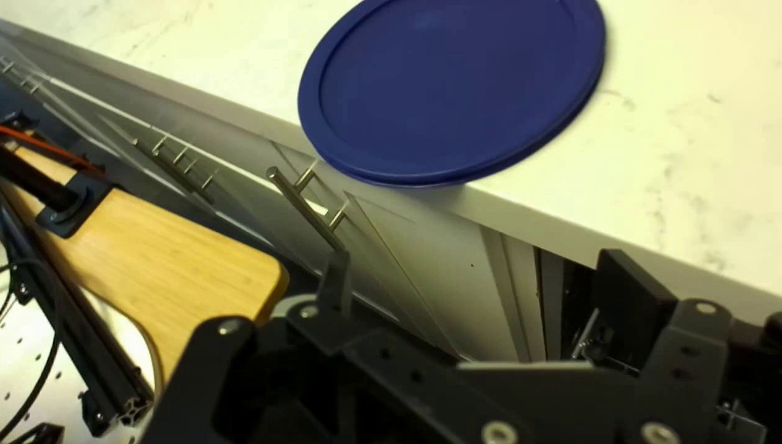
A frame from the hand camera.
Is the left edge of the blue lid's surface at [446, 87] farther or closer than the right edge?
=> farther
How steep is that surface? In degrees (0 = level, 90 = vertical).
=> 2°
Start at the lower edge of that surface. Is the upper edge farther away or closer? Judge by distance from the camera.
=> farther away
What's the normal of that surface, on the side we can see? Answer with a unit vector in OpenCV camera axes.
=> x=-0.31, y=-0.51, z=-0.80
